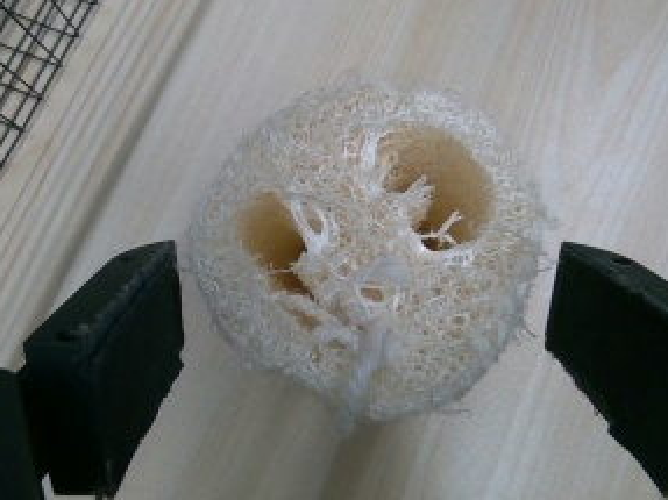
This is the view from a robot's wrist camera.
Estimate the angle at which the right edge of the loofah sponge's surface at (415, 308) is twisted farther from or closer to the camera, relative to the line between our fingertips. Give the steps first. Normal (right, down, forward): [-0.02, -0.40, -0.92]
Line between the fingertips: [1.00, 0.00, 0.02]
Result: 2 degrees closer to the camera
